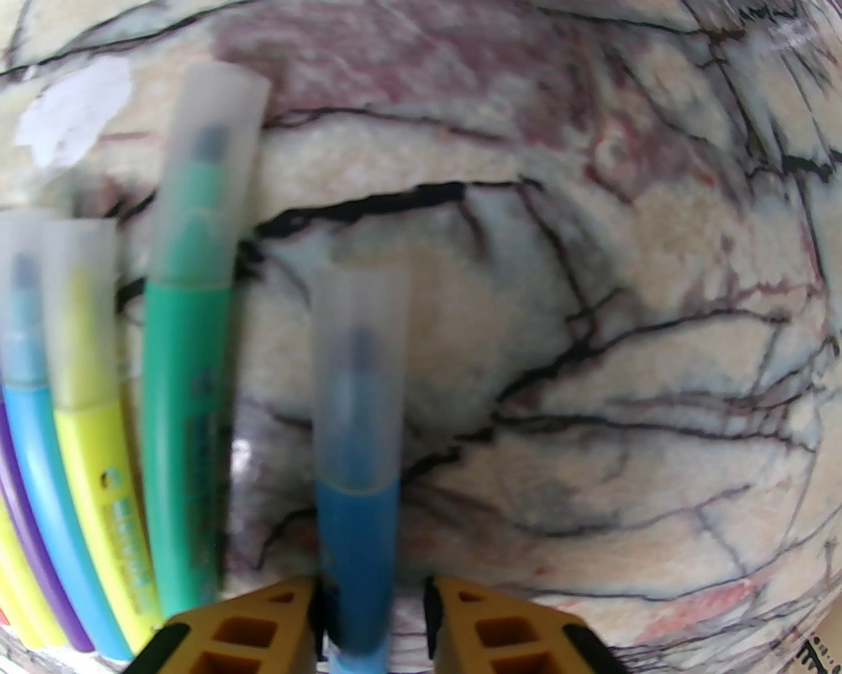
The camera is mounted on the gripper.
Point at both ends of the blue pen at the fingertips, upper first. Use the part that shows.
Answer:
(362, 268) and (356, 673)
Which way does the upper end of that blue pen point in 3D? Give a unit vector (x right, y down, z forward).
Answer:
x=0.05, y=-0.99, z=-0.16
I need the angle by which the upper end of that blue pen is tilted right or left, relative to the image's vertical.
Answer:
1 degree right
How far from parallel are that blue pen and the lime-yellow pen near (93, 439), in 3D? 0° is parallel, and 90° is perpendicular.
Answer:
2 degrees
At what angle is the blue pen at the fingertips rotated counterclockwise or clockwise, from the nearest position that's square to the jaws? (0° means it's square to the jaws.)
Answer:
2 degrees clockwise
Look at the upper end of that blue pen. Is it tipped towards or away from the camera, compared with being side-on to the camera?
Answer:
Towards
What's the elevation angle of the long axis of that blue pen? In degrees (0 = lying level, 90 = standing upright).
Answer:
4 degrees
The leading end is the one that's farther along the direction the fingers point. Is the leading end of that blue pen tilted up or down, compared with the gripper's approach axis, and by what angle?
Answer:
73 degrees up
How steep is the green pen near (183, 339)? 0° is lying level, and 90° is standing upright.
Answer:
3 degrees
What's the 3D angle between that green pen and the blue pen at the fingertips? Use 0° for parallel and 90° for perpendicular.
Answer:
7 degrees
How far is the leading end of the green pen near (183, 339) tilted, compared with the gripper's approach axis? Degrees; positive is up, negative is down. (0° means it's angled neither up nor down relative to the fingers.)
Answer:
74
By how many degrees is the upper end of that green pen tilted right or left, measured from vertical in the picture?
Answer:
3 degrees right
